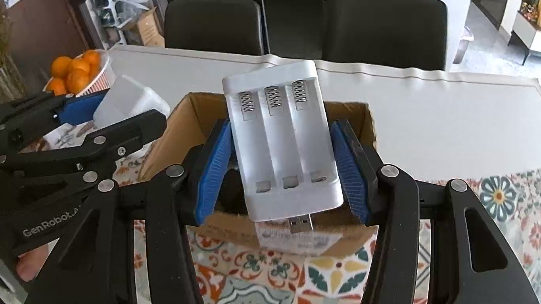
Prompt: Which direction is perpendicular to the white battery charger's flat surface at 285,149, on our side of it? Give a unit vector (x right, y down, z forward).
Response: x=-0.07, y=-0.02, z=-1.00

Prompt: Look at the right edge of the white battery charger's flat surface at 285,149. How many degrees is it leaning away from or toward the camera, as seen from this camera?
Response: toward the camera by 1 degree

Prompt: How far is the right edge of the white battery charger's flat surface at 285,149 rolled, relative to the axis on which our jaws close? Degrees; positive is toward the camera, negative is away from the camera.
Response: 2

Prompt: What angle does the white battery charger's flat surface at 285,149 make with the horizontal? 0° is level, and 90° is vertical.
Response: 32 degrees

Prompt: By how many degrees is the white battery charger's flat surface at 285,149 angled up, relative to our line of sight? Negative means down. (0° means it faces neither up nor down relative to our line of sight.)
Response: 2

